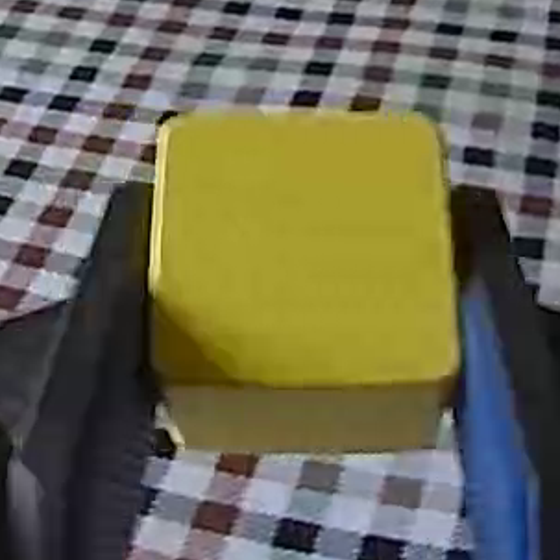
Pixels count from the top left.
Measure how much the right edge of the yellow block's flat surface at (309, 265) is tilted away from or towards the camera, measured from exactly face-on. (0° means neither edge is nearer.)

0 deg.

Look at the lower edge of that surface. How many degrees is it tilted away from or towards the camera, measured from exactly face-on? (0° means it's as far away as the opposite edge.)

19 deg towards.

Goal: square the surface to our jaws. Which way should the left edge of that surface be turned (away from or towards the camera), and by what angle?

Turn it 1 deg towards the camera.

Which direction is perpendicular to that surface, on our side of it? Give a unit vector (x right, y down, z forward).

x=-0.02, y=-0.32, z=-0.95

